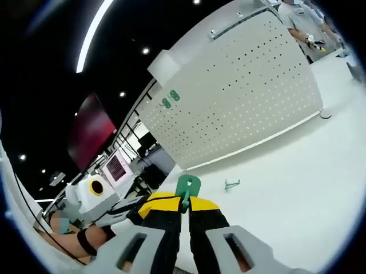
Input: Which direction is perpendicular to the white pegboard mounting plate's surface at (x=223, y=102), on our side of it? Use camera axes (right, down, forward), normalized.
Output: (-0.42, 0.50, -0.76)
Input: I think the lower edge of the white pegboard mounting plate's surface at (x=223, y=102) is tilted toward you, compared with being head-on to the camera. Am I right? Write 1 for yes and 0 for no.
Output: 0
